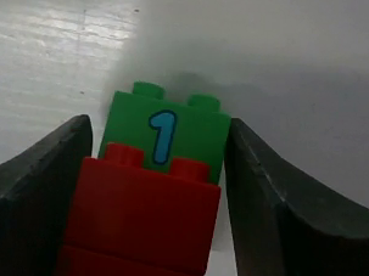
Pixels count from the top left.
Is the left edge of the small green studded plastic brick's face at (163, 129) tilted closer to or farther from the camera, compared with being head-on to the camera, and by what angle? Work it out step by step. Normal (right, down, forward): (-0.01, -0.29, -0.96)
Result: farther by 3°
